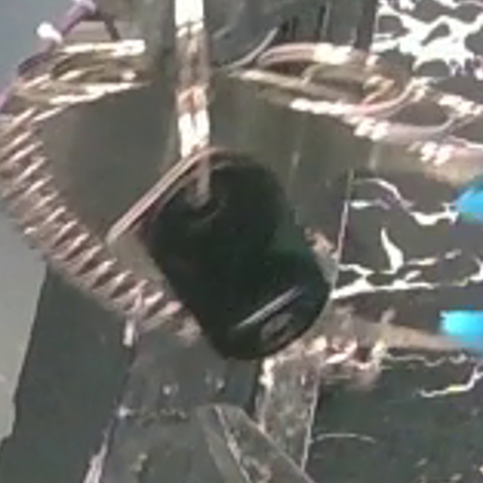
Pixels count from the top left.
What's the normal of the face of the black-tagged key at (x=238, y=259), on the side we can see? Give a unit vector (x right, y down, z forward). (0.09, 0.28, -0.96)
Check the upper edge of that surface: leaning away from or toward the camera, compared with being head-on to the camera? Toward
